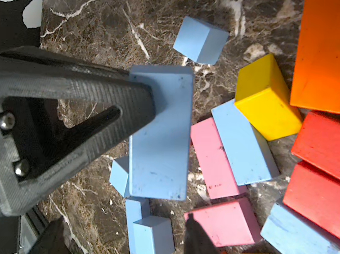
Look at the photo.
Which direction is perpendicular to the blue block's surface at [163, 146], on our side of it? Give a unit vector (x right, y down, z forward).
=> [0.14, 0.40, -0.91]
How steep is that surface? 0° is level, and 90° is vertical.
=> 52 degrees
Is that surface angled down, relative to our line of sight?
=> yes
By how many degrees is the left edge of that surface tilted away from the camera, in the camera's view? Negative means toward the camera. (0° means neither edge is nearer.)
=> -7
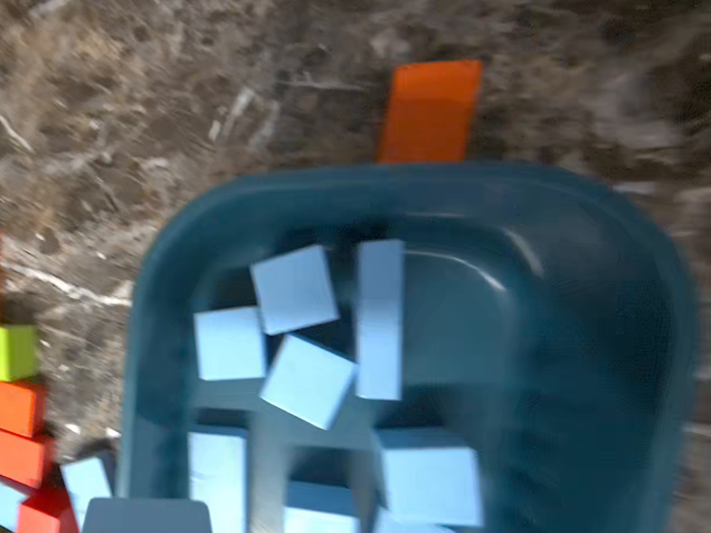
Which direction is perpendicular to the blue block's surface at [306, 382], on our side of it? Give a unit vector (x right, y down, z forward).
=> [0.11, -0.06, -0.99]
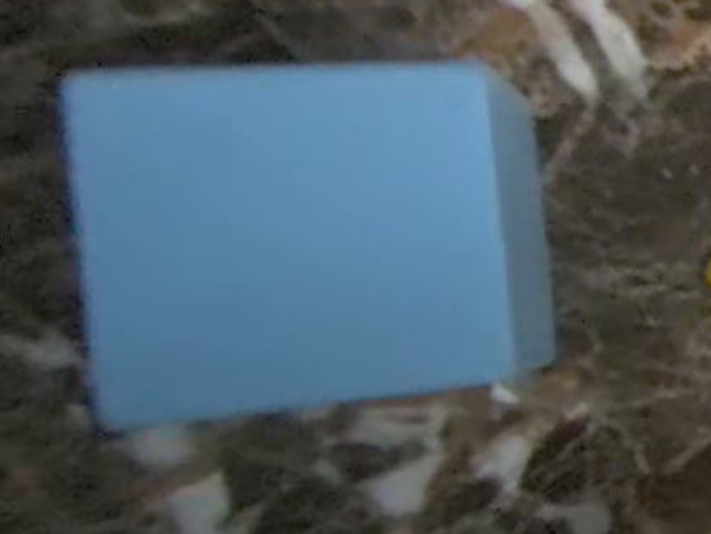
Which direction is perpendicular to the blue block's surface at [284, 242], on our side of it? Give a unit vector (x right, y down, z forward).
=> [-0.25, -0.01, -0.97]
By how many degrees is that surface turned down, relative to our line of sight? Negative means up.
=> -2
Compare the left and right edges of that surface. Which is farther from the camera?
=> the left edge
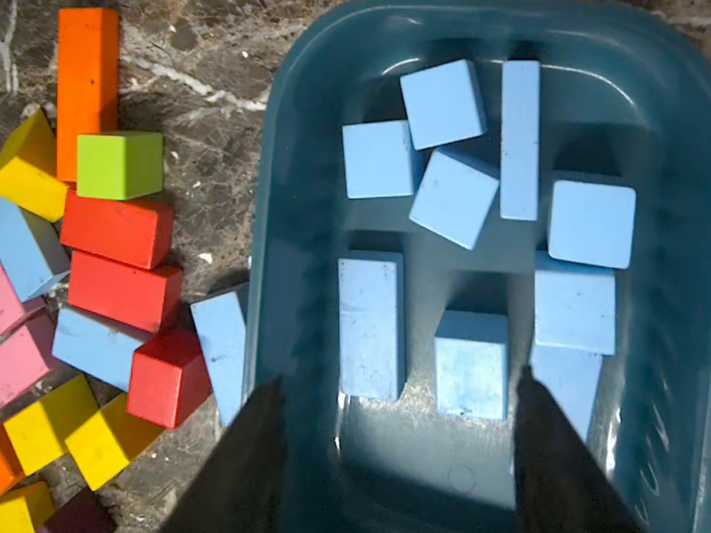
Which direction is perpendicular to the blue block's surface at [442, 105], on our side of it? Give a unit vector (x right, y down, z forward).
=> [-0.35, 0.28, -0.89]
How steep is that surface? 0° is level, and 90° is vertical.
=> 3 degrees
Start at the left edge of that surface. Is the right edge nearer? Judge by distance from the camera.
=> yes
